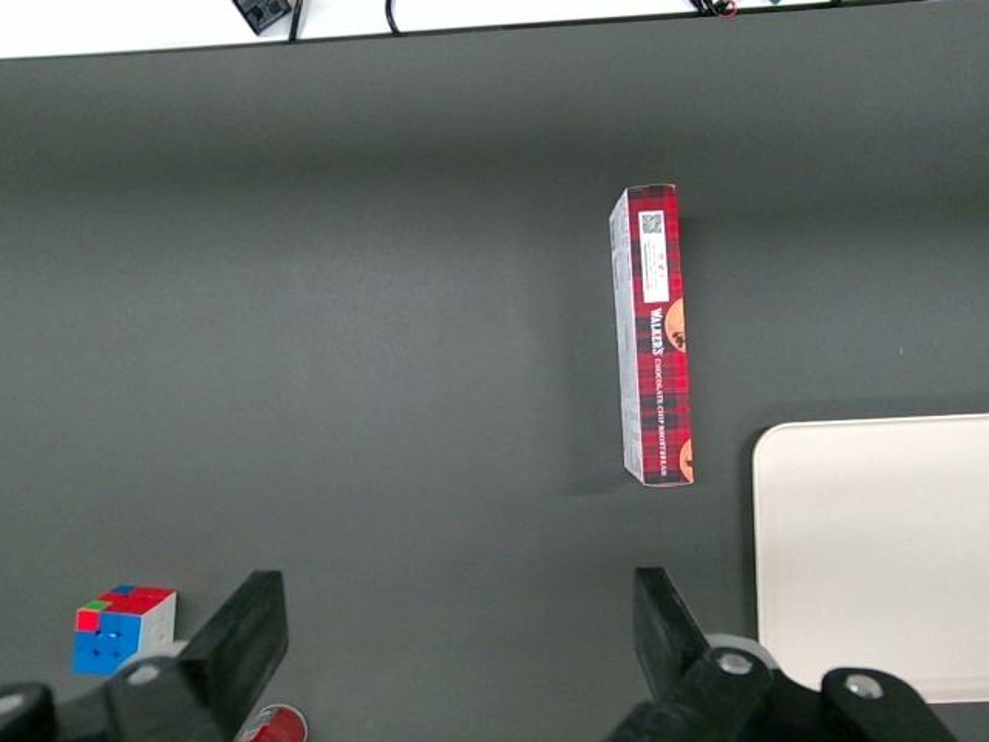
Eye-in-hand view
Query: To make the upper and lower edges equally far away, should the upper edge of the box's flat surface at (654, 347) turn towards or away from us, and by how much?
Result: Turn it towards us by 3 deg
